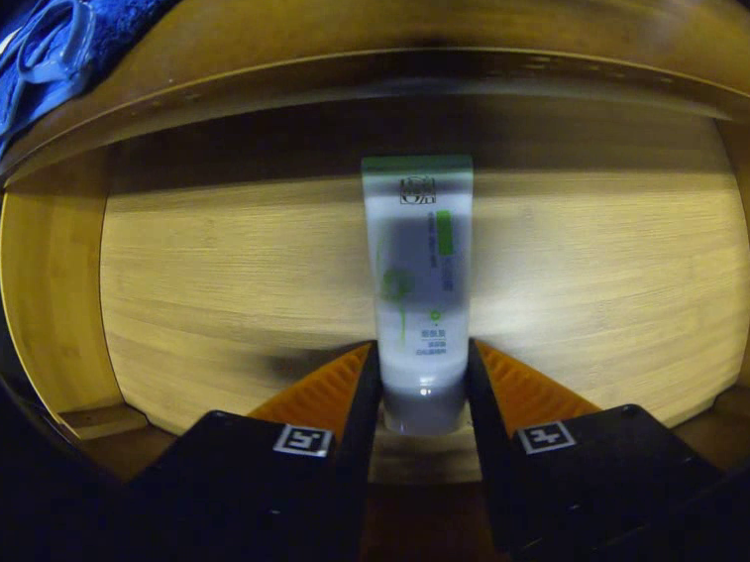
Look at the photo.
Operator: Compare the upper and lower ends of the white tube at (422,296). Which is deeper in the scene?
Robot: Lower.
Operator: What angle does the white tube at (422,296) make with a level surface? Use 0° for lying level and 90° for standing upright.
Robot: 7 deg.
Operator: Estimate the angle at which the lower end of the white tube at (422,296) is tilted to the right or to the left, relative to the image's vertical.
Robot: Right by 2 deg.
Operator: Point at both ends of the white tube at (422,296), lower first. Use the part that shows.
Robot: (427,435) and (418,155)
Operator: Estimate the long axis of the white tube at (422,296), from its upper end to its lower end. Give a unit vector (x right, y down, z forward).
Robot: (0.05, 0.96, 0.26)
